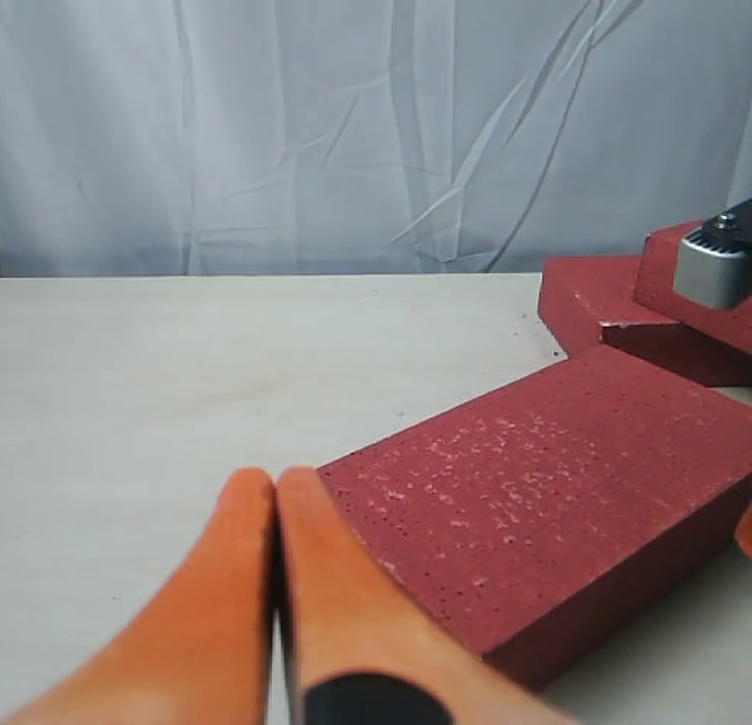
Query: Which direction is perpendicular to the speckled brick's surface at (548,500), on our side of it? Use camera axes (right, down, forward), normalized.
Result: x=0.05, y=-0.87, z=-0.50
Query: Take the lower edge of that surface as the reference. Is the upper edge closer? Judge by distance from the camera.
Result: no
